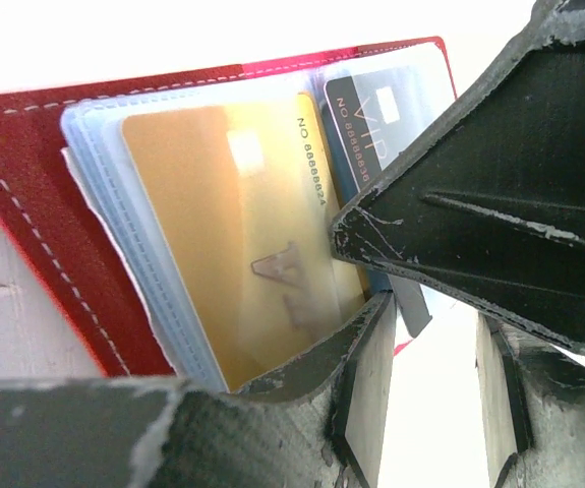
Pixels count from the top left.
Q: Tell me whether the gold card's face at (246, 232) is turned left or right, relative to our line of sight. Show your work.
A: Normal (right, down, forward): (0.66, -0.03, -0.75)
Result: right
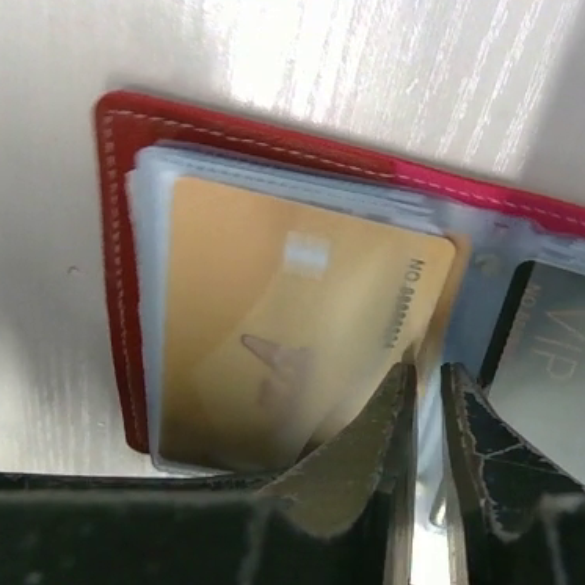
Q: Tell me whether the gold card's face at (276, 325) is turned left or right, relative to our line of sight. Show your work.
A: Normal (right, down, forward): (-0.26, 0.57, -0.78)
Result: left
